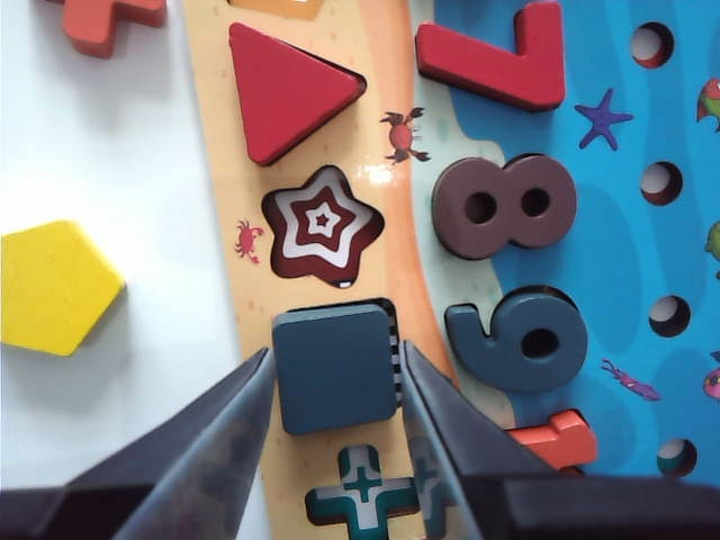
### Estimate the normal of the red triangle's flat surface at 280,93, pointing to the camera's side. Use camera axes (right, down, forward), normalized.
(-0.05, 0.13, -0.99)

